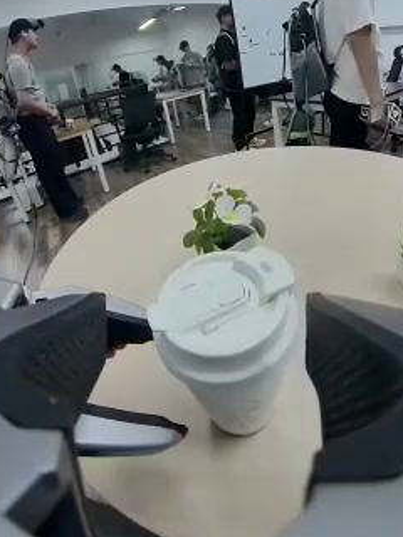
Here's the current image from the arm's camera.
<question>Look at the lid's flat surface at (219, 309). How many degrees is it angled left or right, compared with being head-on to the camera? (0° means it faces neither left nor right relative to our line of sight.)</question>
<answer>Left by 4°.</answer>
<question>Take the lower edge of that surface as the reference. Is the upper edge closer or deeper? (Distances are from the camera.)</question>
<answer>Deeper.</answer>
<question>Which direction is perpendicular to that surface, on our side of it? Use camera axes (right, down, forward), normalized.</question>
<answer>(-0.10, -0.65, -0.75)</answer>
